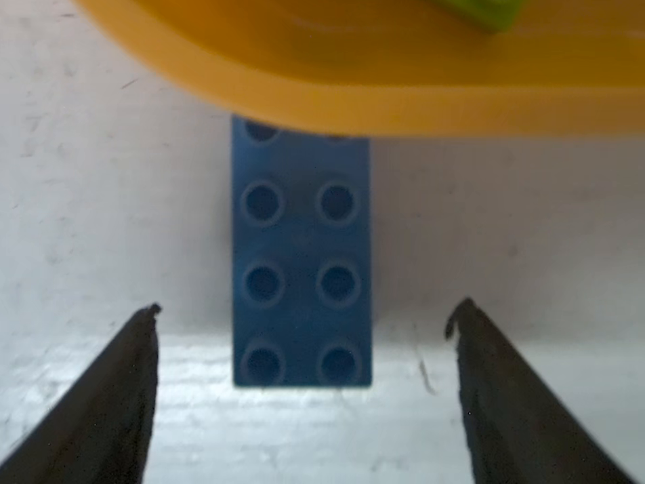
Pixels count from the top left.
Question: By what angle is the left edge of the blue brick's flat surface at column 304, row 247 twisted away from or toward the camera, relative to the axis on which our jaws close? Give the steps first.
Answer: Normal (right, down, forward): (0.02, 0.31, -0.95)
Line between the fingertips: (1.00, -0.01, 0.03)
Result: Away from the camera by 1°.

